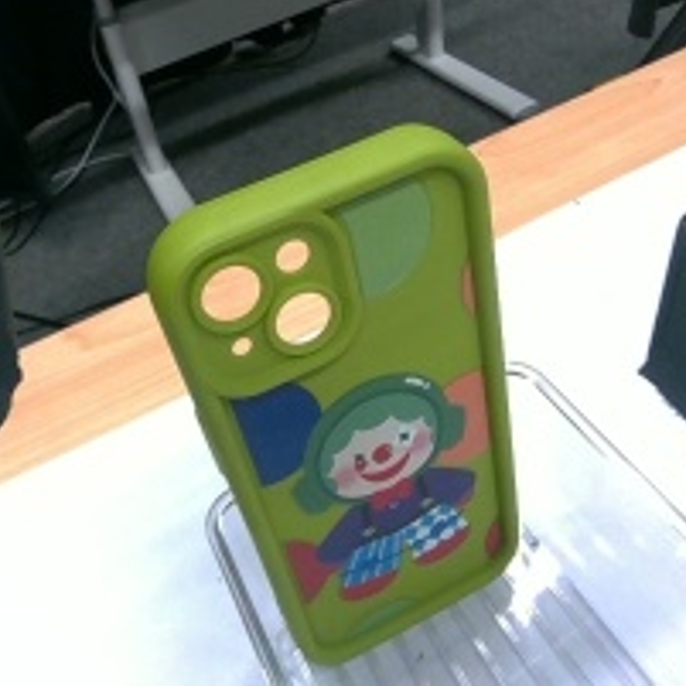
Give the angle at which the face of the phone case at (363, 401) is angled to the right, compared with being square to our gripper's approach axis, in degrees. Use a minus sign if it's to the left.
21
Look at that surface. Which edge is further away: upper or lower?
lower
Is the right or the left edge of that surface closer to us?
left
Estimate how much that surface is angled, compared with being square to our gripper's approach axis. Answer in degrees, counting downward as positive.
11
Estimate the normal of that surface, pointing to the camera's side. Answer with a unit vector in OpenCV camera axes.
[0.42, 0.51, -0.75]
